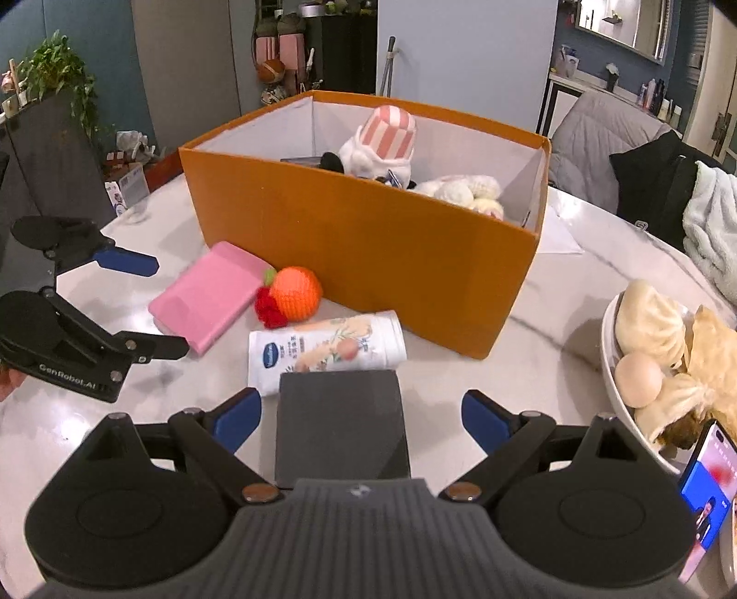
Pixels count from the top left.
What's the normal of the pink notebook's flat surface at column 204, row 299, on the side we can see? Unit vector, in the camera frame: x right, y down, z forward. (0.13, -0.62, -0.77)
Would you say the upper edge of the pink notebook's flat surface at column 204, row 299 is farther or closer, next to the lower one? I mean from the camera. Farther
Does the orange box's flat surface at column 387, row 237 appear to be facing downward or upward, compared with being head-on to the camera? Down
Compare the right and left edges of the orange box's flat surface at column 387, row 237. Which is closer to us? Right
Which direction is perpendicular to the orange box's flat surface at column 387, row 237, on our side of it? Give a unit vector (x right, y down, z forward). (-0.46, 0.63, -0.62)
